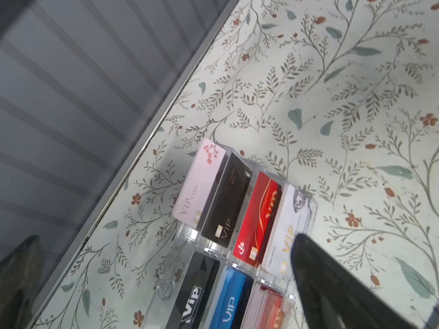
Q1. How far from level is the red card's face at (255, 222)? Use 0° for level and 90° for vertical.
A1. 62 degrees

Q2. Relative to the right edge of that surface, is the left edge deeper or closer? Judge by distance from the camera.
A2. closer

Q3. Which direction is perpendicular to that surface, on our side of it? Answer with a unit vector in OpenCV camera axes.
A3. (0.63, 0.09, -0.77)

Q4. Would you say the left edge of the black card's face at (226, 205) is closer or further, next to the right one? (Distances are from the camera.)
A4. closer

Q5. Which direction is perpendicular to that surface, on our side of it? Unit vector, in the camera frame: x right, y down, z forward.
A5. (0.75, 0.19, -0.63)

